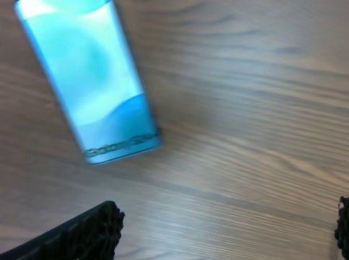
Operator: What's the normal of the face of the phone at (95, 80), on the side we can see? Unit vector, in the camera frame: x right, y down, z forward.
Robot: x=-0.04, y=0.25, z=-0.97
